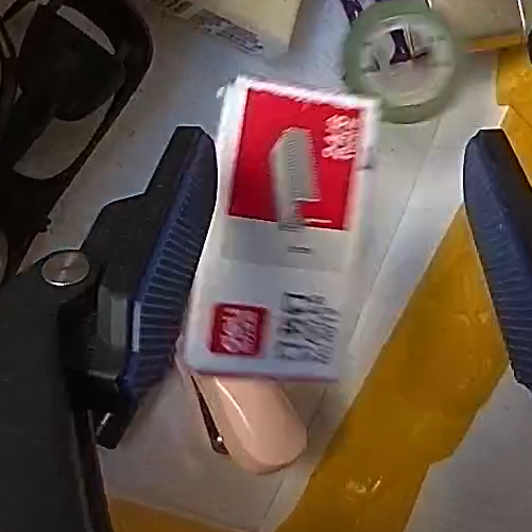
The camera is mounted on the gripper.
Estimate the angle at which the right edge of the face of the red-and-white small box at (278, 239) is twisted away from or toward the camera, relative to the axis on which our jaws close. away by 17 degrees
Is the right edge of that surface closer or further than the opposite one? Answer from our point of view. further
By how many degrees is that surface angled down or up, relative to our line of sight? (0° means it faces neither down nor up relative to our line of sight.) down by 8 degrees
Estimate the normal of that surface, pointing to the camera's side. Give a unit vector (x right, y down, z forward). [0.20, 0.17, -0.96]
